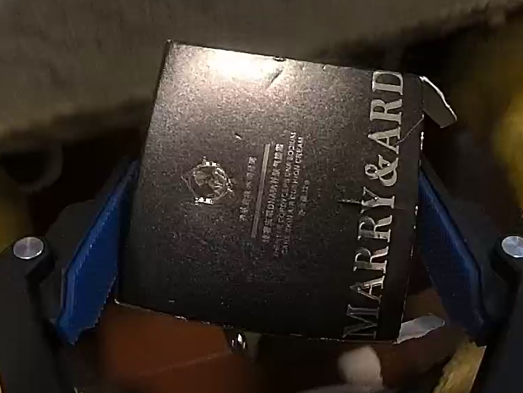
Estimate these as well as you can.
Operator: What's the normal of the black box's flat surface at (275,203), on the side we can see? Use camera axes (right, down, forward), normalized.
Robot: (0.00, -0.06, -1.00)
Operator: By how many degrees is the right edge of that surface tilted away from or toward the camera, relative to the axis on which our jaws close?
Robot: away by 1 degree
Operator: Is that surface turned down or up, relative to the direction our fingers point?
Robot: up
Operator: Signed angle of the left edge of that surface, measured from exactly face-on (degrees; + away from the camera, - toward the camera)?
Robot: -2
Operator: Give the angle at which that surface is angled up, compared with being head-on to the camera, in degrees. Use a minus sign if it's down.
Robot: 2
